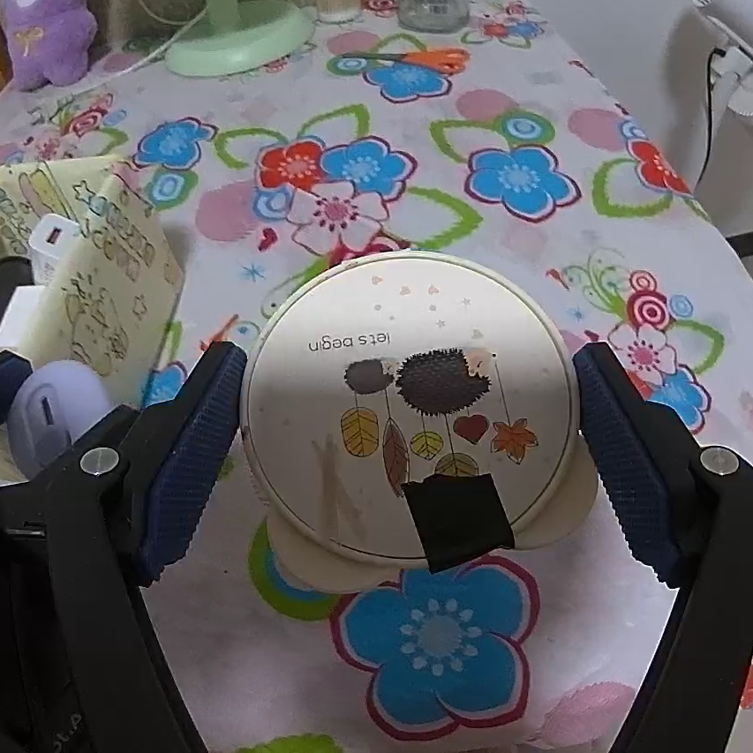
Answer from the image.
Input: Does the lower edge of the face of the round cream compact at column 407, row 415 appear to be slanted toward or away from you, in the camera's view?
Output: Toward
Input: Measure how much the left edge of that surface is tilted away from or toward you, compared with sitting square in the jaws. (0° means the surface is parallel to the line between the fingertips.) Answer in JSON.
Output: {"direction": "away", "degrees": 1}
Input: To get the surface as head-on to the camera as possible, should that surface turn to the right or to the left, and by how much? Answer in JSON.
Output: {"turn": "right", "degrees": 1}
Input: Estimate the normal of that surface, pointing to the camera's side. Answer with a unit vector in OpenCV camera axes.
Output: [-0.07, -0.34, -0.94]
